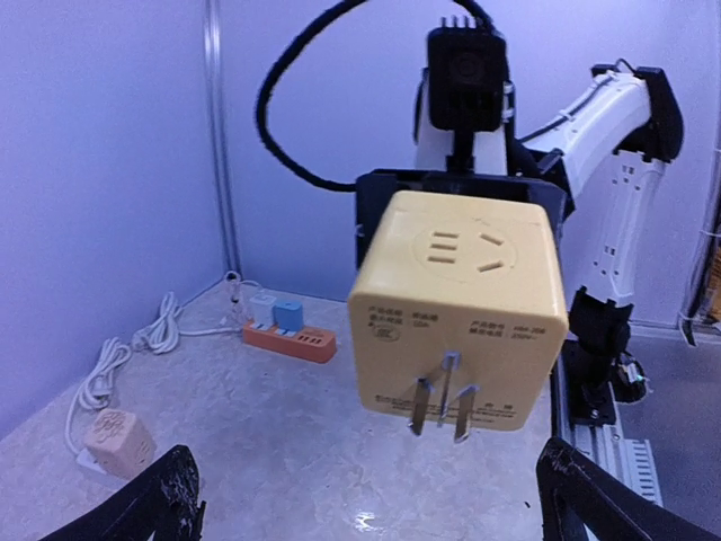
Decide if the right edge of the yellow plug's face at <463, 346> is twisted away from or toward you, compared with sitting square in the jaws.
toward me
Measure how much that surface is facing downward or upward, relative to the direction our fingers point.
downward by 4°
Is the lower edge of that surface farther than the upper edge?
yes
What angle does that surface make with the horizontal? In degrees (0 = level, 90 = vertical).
84°
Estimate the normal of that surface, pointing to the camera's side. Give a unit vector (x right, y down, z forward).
[-0.27, 0.49, -0.83]
